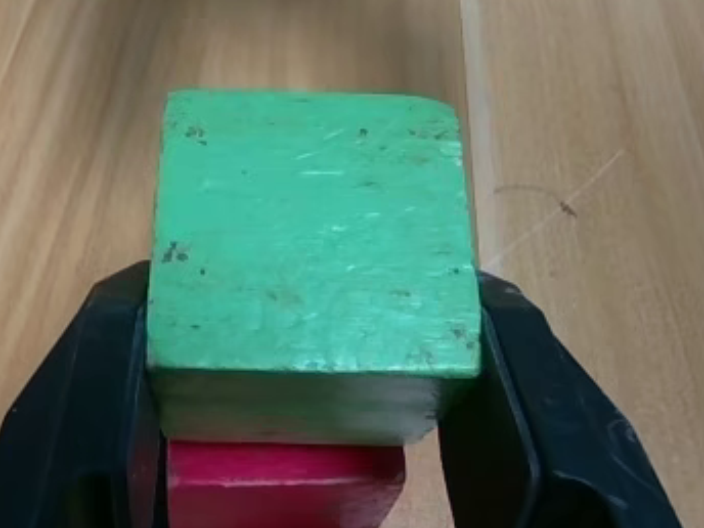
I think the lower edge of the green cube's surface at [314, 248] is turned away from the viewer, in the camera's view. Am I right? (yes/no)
No.
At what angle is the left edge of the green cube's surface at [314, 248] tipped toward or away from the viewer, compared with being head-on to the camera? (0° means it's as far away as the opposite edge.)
Toward the viewer by 7 deg.
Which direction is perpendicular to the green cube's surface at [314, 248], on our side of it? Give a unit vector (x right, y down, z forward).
x=0.15, y=-0.44, z=-0.88
